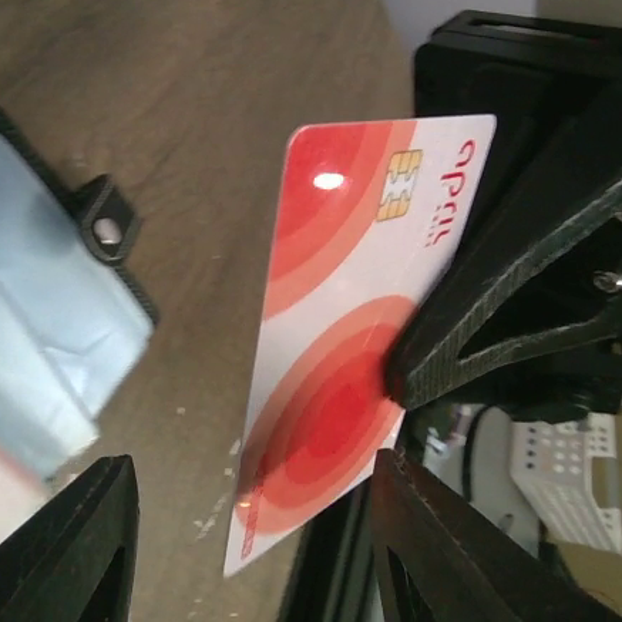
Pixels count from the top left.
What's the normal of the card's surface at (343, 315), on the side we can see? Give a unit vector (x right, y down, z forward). (0.71, 0.45, -0.55)
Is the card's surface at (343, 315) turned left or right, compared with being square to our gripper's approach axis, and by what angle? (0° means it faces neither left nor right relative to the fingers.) right by 40°
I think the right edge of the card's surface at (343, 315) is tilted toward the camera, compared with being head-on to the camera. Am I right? no
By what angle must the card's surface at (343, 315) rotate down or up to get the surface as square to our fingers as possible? turn it up by 9°
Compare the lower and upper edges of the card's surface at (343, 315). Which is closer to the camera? the upper edge
